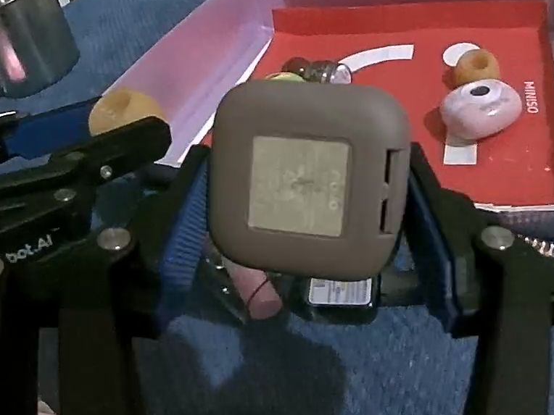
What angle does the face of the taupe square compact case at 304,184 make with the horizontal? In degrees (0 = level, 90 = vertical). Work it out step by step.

Normal (right, down, forward): (-0.26, 0.18, -0.95)
Up: (-0.23, -0.61, -0.76)
Result: 48 deg.

